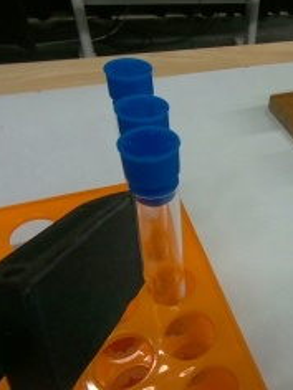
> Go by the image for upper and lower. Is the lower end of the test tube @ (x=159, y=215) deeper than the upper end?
Yes.
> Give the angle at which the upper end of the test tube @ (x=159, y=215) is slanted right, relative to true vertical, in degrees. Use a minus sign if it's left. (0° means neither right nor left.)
-1
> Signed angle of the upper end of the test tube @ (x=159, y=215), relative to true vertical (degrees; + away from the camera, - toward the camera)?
2
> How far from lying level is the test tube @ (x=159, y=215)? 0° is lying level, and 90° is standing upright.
88 degrees.
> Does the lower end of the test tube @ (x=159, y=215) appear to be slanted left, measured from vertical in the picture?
No.
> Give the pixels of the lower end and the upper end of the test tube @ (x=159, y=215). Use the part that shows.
(x=172, y=305) and (x=146, y=126)
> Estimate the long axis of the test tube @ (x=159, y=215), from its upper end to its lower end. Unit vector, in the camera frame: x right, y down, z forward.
(0.12, 0.72, 0.68)
